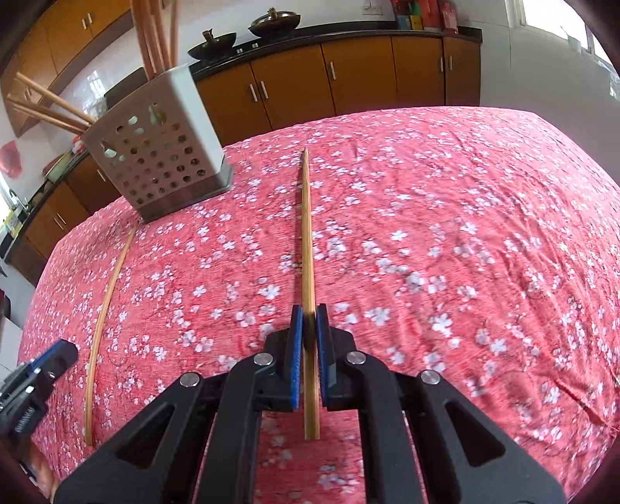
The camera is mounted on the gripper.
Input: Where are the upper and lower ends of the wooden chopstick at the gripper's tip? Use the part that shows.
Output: [305, 149] and [312, 439]
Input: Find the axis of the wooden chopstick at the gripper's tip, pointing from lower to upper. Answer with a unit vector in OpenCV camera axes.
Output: x=-0.03, y=-0.77, z=0.64
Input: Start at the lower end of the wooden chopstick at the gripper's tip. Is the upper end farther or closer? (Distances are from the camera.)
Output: farther
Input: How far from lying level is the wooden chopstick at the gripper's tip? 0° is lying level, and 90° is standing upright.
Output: 1°
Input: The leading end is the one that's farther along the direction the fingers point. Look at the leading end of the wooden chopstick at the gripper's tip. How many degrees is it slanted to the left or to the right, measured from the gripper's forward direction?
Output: left by 2°
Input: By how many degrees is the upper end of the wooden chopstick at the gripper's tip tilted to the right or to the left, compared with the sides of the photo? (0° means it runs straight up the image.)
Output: left by 1°
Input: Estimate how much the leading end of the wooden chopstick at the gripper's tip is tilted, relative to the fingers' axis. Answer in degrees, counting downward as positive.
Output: -35
